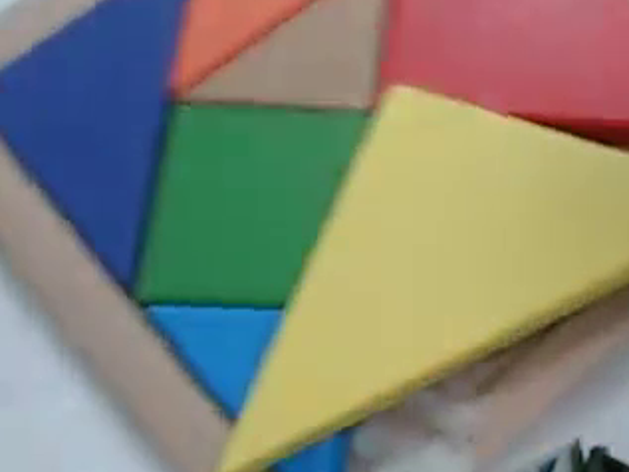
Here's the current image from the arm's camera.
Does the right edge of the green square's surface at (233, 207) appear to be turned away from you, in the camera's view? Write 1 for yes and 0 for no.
0
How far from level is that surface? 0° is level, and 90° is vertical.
1°.
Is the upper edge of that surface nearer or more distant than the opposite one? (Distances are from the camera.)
More distant.
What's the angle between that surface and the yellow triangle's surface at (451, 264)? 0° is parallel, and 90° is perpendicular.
1°.
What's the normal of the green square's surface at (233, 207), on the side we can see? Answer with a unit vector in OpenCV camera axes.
(-0.32, -0.31, -0.90)
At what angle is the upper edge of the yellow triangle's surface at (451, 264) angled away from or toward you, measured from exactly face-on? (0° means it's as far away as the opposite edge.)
18° away.
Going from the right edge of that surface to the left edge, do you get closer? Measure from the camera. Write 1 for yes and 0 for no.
0
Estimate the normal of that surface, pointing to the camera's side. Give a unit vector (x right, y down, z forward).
(-0.31, -0.33, -0.89)
